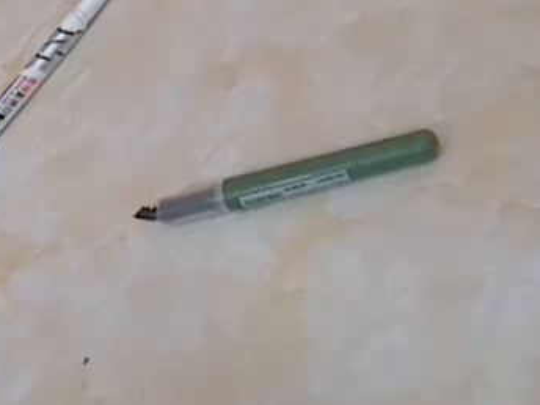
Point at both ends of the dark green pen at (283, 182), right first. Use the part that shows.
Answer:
(438, 143) and (136, 219)
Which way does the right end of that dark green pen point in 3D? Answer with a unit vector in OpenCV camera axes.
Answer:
x=0.87, y=-0.19, z=-0.45
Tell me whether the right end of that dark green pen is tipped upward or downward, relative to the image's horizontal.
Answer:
Upward.
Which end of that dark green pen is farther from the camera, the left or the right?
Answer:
The left end.
